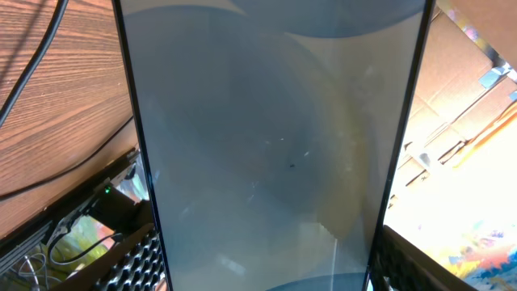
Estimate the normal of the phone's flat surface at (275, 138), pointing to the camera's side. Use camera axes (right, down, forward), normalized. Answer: (-0.04, 0.36, -0.93)
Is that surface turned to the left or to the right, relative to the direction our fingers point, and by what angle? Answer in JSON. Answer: {"direction": "left", "degrees": 2}
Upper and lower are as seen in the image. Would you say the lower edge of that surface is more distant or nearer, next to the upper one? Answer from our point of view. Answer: More distant.
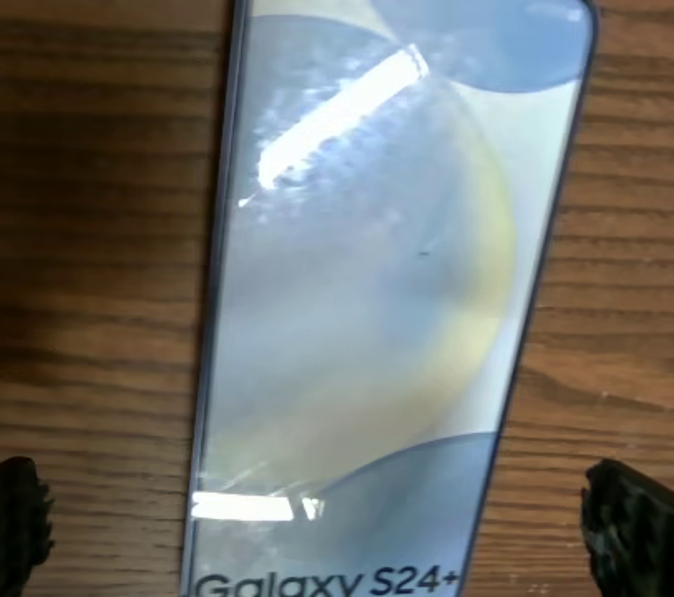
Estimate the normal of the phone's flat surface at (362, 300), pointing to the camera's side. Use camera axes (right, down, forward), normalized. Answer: (0.26, 0.26, -0.93)
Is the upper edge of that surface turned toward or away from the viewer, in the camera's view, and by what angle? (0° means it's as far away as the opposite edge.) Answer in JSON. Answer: {"direction": "toward", "degrees": 16}
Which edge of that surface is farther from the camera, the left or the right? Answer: Right.
